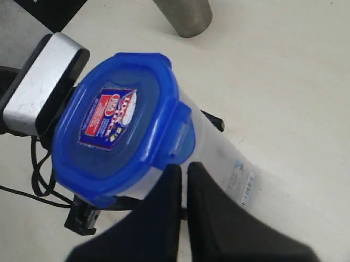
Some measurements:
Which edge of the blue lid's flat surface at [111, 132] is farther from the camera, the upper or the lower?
upper
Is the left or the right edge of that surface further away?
left
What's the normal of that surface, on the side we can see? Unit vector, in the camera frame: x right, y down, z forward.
x=-0.49, y=-0.36, z=-0.79
